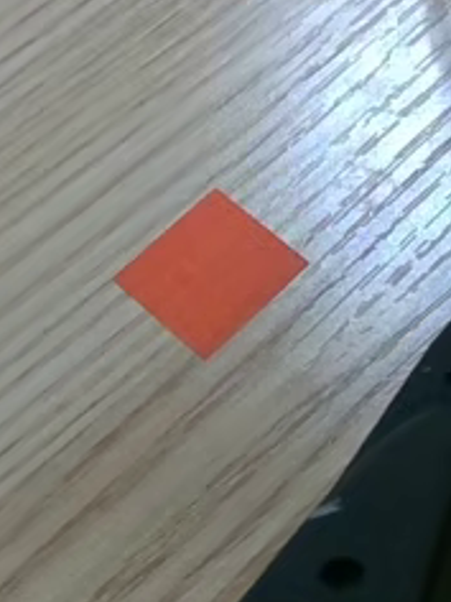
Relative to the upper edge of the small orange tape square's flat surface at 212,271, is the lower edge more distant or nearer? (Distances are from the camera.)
Nearer.
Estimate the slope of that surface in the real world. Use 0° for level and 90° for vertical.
0°.
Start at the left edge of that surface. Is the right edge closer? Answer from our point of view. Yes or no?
Yes.
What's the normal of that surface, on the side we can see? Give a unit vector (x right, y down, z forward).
x=-0.27, y=-0.37, z=-0.89
